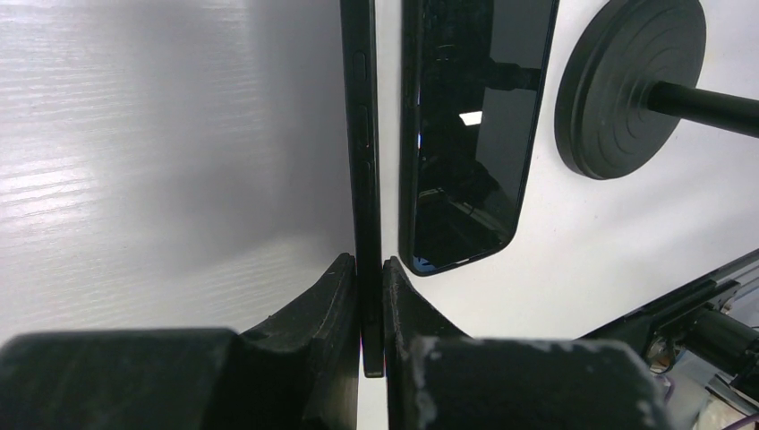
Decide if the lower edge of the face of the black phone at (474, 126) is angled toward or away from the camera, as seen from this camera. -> away from the camera
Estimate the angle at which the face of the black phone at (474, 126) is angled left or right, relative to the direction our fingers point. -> 30 deg right
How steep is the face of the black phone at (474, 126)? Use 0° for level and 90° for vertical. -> 1 deg
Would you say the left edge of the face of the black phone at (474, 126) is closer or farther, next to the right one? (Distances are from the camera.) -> closer
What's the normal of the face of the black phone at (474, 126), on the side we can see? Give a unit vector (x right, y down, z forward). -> [0.44, 0.42, -0.79]
